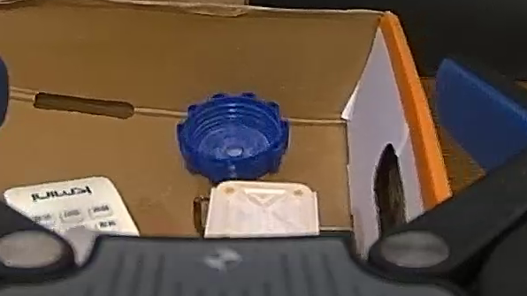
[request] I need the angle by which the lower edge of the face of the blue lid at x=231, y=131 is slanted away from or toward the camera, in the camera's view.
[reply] 41 deg toward.
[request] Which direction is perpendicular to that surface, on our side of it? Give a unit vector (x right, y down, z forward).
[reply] (0.02, -0.64, -0.77)
